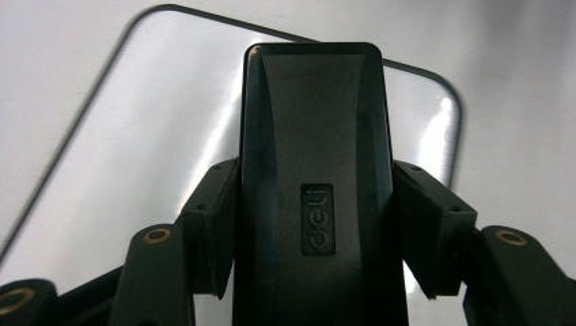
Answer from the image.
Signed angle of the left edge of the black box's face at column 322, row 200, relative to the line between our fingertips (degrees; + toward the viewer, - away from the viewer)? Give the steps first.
Normal (right, down, forward): (0.01, -0.25, -0.97)
Line between the fingertips: (1.00, 0.00, 0.00)
Result: 1
